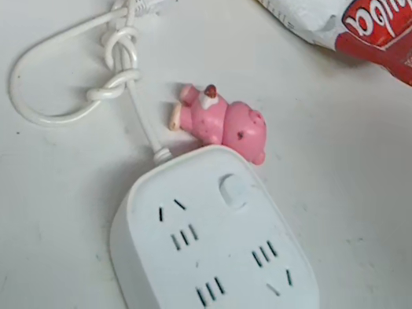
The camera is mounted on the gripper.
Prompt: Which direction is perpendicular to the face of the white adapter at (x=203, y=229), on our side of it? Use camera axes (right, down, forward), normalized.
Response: x=0.43, y=-0.55, z=-0.72

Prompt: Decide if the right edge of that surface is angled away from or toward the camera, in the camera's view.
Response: Away from the camera

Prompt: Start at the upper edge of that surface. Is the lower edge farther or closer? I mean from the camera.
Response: Closer

